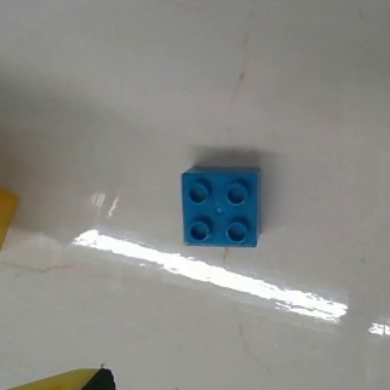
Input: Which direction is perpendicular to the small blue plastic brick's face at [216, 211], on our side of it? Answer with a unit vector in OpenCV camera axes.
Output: (-0.22, 0.17, -0.96)
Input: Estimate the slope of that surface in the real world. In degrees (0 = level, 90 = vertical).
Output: 2°
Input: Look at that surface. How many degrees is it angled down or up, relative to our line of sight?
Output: down by 12°
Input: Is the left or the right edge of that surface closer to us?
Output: right
